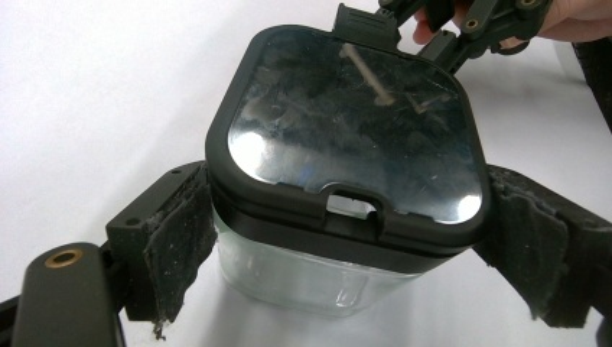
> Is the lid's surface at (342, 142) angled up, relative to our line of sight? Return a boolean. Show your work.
Normal (right, down, forward): (0.15, -0.53, -0.83)
Result: True
